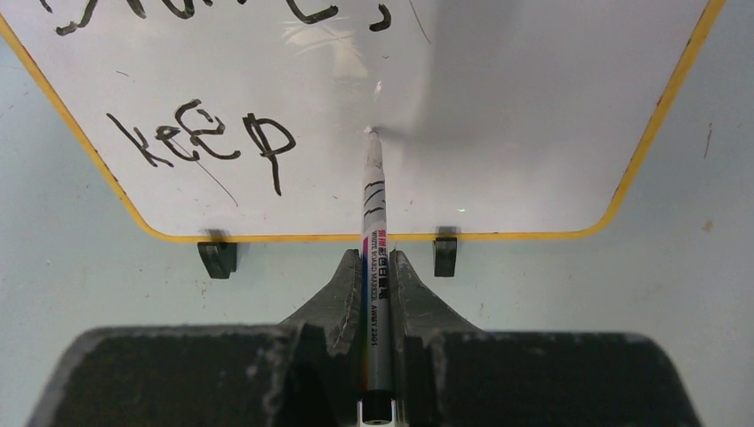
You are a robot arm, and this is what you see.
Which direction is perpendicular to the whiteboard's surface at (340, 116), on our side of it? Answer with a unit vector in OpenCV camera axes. (-0.08, 0.71, -0.70)
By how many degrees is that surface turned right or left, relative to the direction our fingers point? Left by 4 degrees.
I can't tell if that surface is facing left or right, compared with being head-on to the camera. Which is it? Left.
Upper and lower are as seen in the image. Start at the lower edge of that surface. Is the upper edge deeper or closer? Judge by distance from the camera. Closer.
